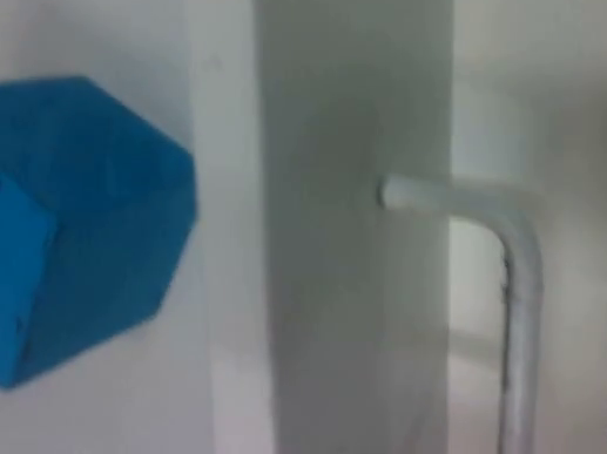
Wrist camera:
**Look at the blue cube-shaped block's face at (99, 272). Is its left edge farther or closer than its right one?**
Closer

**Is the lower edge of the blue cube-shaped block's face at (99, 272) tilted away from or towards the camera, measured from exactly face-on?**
Away

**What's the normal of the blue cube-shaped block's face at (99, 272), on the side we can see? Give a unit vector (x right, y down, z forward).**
x=0.81, y=0.51, z=-0.29

